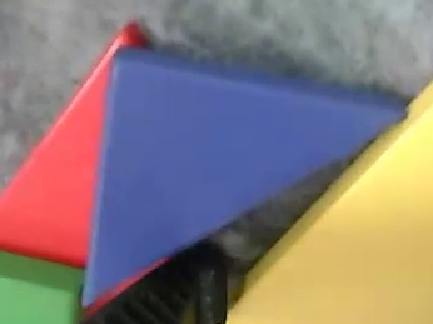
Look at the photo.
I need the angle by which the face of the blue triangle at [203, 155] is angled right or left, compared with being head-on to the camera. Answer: 5° left
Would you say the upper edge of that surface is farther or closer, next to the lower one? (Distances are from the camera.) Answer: closer
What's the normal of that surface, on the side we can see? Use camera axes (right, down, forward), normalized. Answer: x=-0.05, y=0.49, z=-0.87
